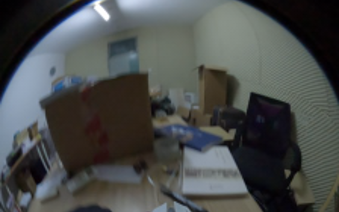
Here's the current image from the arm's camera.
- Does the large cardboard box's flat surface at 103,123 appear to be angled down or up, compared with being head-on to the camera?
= Down
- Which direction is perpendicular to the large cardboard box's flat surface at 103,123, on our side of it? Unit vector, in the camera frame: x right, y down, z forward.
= x=0.31, y=0.15, z=-0.94
